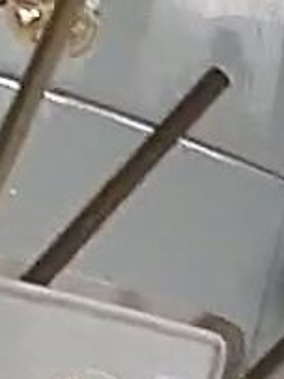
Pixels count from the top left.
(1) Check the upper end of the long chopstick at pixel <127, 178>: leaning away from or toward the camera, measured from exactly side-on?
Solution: away
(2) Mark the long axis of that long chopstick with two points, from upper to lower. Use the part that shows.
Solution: <224, 72> and <30, 286>
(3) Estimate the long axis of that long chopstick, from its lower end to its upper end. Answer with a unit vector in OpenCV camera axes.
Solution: x=0.65, y=-0.74, z=0.16
